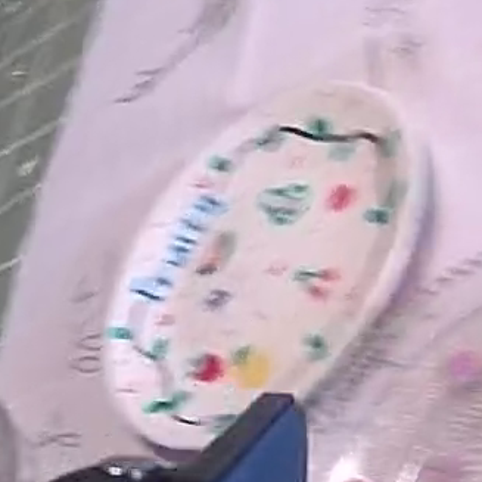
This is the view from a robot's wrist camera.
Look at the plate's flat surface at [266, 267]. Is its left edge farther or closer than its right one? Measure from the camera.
Farther
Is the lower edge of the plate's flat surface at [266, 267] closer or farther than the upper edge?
Closer
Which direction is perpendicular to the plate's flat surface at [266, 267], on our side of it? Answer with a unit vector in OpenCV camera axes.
(-0.66, -0.50, -0.56)
